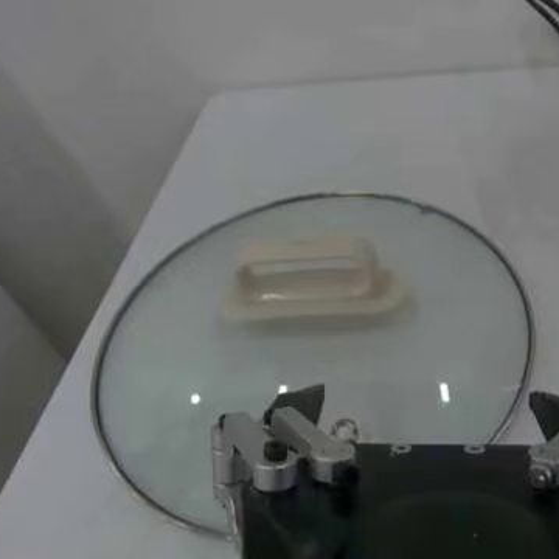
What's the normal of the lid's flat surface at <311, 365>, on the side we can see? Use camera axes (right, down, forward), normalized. [-0.22, -0.70, -0.68]
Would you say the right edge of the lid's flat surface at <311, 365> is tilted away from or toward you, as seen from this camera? Toward.
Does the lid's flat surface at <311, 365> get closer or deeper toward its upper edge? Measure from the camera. Deeper.
